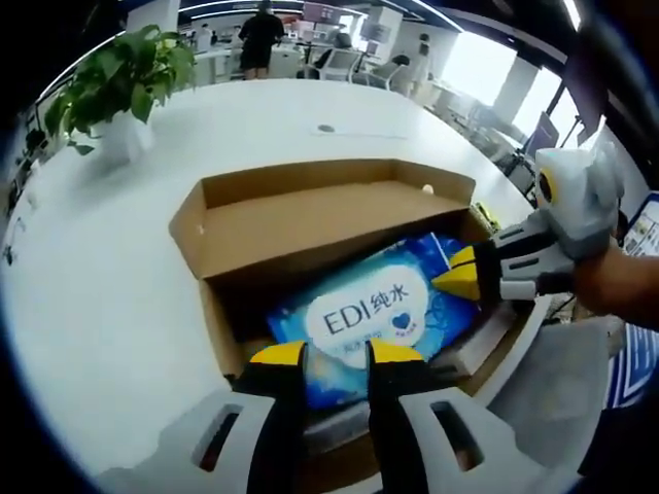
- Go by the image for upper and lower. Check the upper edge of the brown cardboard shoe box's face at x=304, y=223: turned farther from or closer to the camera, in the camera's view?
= farther
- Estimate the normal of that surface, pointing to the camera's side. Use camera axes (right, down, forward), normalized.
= (-0.01, -0.86, -0.50)
